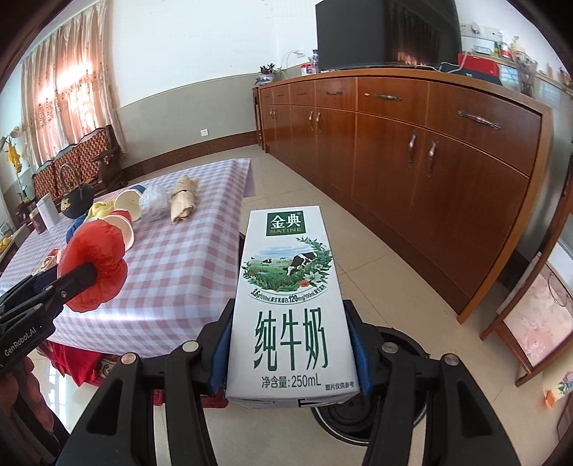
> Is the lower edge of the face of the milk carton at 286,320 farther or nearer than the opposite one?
Nearer.
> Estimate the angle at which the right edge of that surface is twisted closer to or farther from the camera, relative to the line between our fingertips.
Closer by 4°.
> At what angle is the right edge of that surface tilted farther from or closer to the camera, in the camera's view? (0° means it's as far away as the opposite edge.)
Closer by 5°.
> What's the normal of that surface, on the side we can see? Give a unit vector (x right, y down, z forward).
(-0.08, -0.78, -0.62)
